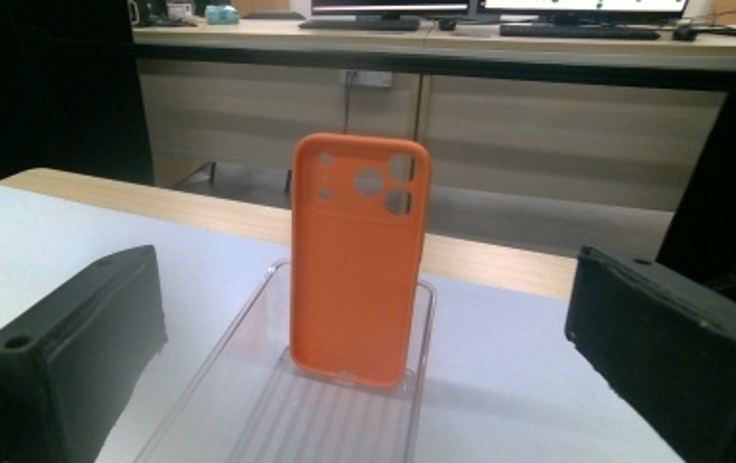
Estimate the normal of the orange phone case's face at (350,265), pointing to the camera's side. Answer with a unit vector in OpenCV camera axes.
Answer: x=-0.17, y=0.30, z=-0.94
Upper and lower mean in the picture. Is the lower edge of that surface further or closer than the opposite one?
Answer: further
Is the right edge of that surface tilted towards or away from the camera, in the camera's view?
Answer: towards the camera
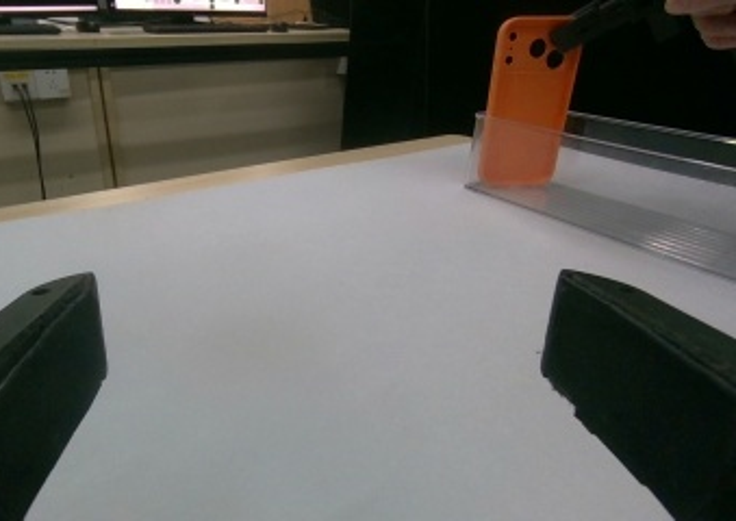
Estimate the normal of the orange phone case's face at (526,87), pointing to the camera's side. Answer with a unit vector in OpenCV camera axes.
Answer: x=0.09, y=0.38, z=-0.92
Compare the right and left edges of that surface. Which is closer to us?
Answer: the left edge
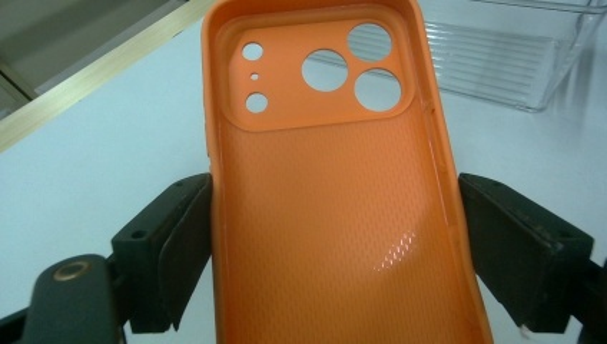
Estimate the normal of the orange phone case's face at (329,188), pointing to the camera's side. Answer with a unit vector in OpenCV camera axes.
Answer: x=-0.02, y=-0.21, z=-0.98
